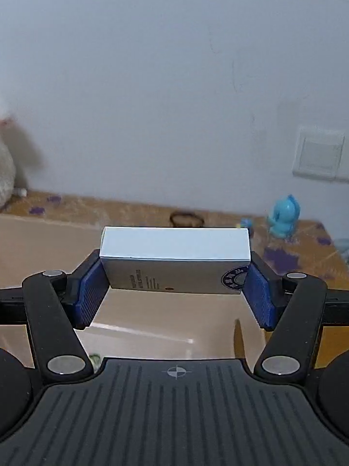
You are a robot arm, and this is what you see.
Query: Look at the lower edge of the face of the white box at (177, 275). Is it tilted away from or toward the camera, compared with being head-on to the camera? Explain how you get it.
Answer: Normal (right, down, forward): (-0.04, 0.68, -0.73)
Result: Away from the camera
